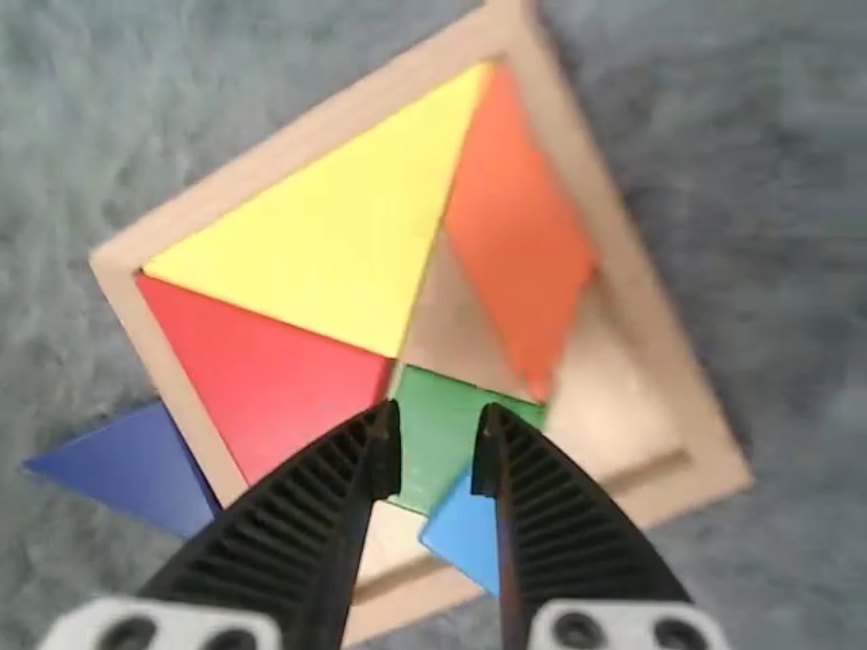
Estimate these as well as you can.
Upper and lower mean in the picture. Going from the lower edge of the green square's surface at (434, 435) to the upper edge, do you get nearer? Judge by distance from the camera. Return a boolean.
True
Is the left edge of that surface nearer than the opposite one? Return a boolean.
False
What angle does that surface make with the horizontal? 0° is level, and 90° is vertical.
2°.
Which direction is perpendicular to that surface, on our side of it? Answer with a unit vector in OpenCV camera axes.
(-0.17, 0.17, -0.97)
